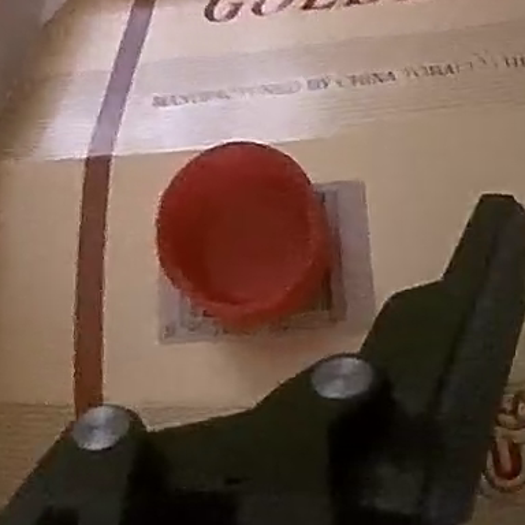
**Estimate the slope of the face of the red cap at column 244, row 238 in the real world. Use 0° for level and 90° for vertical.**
19 degrees.

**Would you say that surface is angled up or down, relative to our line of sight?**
Up.

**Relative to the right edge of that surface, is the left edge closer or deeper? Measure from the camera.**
Deeper.

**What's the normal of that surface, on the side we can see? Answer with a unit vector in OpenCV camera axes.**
[-0.27, -0.12, -0.96]

